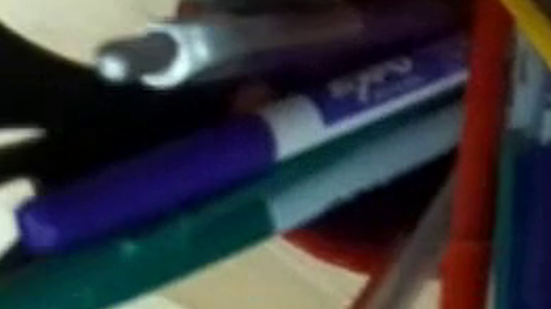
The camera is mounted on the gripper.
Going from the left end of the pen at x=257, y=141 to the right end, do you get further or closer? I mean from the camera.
Further
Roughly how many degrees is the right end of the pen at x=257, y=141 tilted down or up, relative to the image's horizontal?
Up by 22°
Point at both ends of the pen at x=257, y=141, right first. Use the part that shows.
x=468, y=53 and x=21, y=238
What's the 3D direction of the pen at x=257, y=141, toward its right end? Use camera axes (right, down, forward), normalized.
(0.81, -0.37, 0.45)
